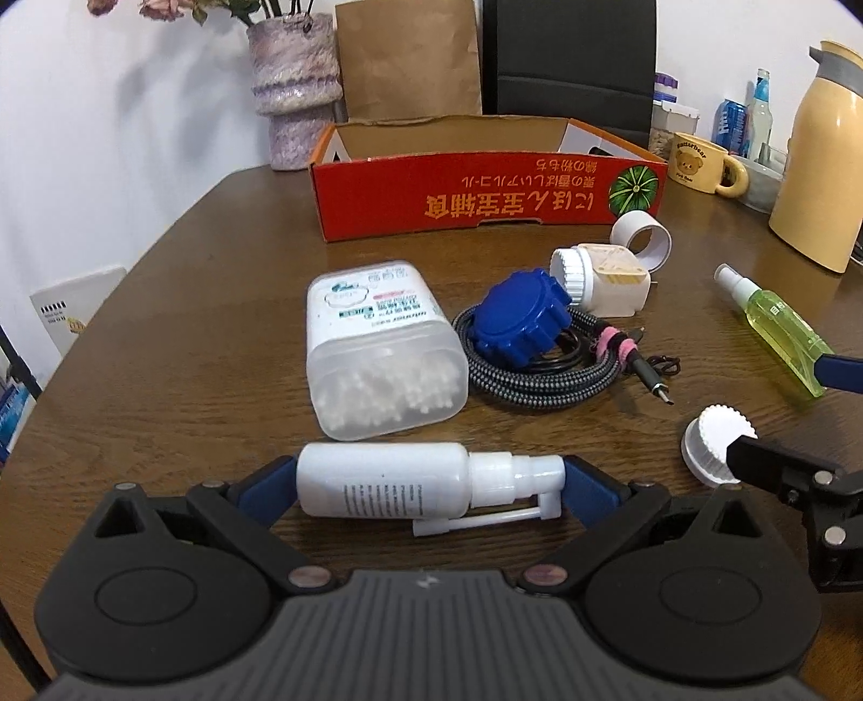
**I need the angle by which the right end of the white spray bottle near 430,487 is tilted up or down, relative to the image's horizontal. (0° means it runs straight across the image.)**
2° down

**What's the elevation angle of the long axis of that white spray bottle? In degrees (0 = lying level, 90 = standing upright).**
10°

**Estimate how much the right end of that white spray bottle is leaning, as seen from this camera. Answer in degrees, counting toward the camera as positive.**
-9

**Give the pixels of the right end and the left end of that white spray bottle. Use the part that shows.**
566,487 and 295,477

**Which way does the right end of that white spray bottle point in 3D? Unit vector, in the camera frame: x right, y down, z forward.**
[0.99, 0.08, 0.12]

